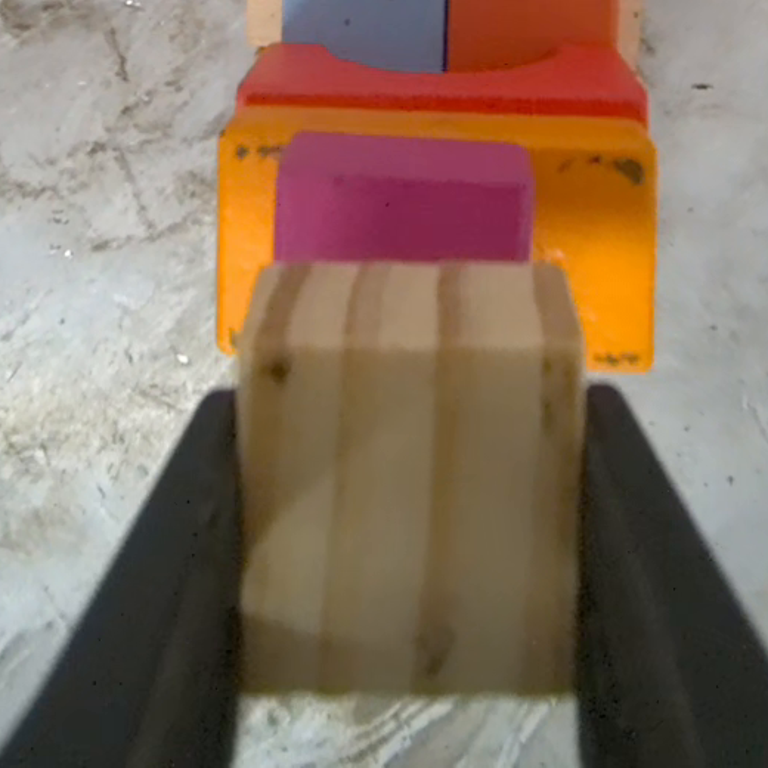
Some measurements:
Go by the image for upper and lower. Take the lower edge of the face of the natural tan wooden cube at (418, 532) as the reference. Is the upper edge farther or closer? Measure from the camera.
Closer.
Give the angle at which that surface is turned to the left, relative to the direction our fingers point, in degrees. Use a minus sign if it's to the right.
0
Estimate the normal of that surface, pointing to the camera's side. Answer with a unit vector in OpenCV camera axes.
(-0.02, 0.45, -0.89)
